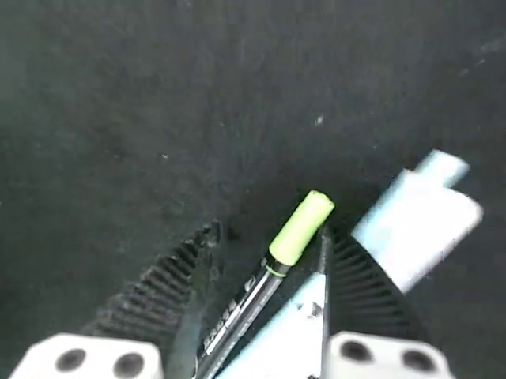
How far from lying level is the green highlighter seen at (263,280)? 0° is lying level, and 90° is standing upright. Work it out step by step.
Ends: upper (325,195); lower (194,377)
Axis, lower to upper (right, down, forward): [0.51, -0.80, -0.30]
Up: [-0.02, 0.37, -0.93]
Result: 2°.
